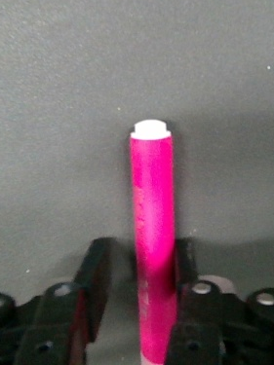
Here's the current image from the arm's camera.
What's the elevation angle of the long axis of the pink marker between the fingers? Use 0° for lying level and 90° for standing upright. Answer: 3 degrees
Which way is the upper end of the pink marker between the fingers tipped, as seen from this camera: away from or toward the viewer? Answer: Toward
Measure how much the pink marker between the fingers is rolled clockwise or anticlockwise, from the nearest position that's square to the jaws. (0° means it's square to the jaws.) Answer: 0 degrees
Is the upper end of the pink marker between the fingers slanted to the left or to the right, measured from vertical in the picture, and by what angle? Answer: Left by 2 degrees
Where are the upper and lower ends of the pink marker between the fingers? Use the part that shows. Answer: <152, 120> and <159, 364>
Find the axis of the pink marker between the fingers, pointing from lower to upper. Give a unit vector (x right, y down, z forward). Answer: (-0.04, -0.95, -0.30)
